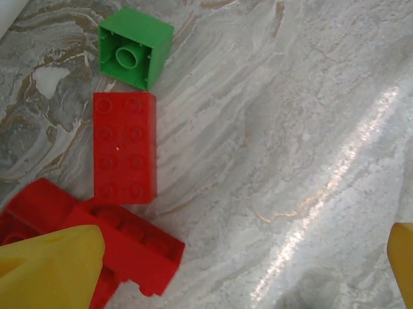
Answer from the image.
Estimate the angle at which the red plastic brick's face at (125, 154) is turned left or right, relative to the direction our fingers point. 7 deg right.
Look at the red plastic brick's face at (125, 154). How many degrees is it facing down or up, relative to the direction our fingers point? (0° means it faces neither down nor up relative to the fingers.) 25 deg up.
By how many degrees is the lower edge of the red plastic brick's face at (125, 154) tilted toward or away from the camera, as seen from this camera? 5 deg away.
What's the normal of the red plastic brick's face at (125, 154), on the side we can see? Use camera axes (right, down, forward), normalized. [-0.02, 0.08, -1.00]
